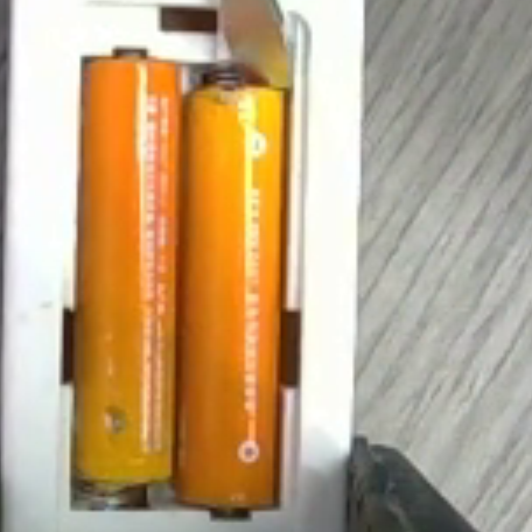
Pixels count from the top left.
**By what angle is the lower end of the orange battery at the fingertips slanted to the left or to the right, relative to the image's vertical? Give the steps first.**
Ends: lower 223,509; upper 240,75
Result: to the left by 2°

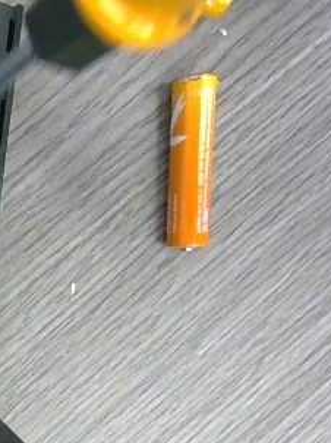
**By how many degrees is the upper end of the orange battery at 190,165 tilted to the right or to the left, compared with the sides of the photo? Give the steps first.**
Ends: upper 195,76; lower 186,248
Result: to the right by 3°

